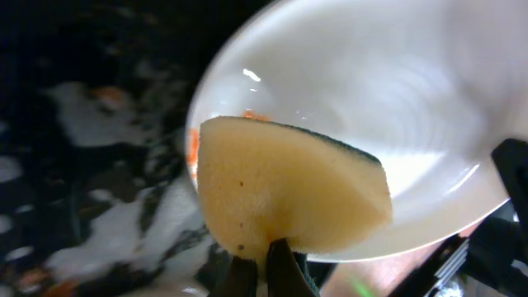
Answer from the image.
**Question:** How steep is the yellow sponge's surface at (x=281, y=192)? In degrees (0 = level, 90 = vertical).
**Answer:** 35°

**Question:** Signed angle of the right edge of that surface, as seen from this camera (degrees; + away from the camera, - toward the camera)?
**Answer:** 7

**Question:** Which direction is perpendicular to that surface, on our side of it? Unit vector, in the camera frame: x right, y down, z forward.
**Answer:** [0.06, -0.02, -1.00]

